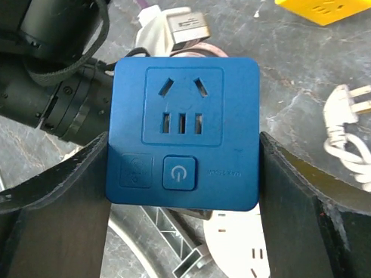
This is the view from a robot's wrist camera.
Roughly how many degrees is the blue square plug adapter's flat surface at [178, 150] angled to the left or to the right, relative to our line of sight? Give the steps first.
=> Normal (right, down, forward): (-0.11, 0.01, -0.99)
Result: 8 degrees left
